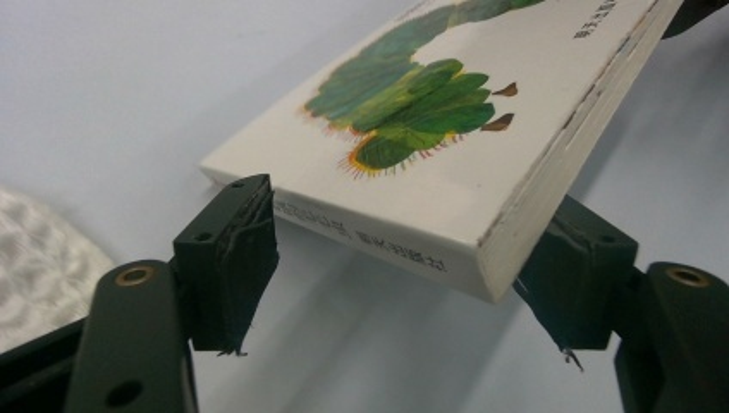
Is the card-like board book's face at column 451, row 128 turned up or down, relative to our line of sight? up
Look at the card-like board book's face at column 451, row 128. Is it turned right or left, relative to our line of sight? left
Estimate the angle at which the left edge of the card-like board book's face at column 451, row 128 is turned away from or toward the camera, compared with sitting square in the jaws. away by 20°
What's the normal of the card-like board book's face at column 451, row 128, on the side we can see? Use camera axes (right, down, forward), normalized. (-0.35, -0.69, -0.63)
